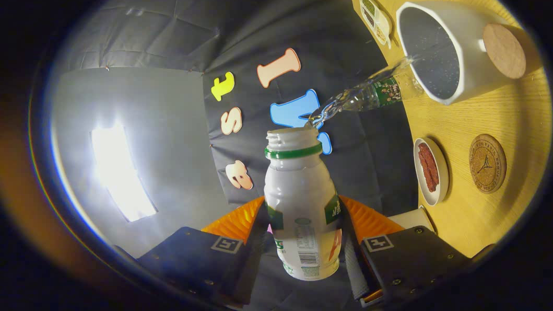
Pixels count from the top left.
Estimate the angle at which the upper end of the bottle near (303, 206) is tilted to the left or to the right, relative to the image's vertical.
left by 11°
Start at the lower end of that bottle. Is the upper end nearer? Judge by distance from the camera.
yes
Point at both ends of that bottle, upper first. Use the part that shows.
(290, 128) and (319, 279)
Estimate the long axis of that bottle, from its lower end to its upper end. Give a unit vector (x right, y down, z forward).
x=-0.14, y=-0.99, z=-0.08
